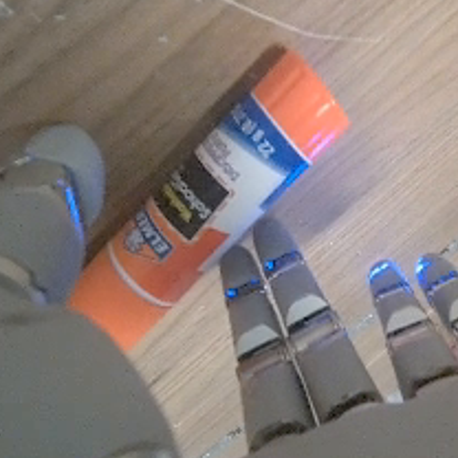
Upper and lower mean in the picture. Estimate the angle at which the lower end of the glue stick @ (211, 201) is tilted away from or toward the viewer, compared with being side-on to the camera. Away from the viewer by 14°.
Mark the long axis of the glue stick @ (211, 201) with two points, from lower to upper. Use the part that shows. (94, 326) and (322, 82)
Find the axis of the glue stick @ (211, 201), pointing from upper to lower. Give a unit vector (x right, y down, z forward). x=-0.69, y=0.69, z=0.23
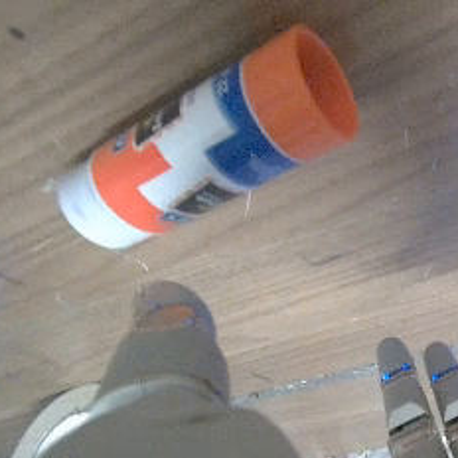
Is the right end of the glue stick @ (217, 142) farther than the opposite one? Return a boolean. False
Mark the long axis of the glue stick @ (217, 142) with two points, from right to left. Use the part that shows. (342, 70) and (73, 224)
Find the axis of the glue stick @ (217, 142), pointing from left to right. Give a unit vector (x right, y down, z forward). x=0.68, y=-0.38, z=-0.62
